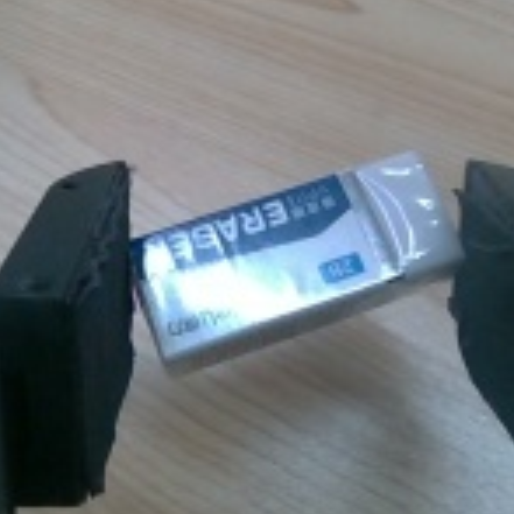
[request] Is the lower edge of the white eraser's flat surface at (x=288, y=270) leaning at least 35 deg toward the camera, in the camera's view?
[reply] No.
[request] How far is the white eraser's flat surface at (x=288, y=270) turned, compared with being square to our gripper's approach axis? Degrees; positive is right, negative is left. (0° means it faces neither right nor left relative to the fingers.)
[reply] 0
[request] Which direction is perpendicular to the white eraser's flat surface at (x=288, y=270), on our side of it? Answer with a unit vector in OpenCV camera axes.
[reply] (0.04, -0.25, -0.97)
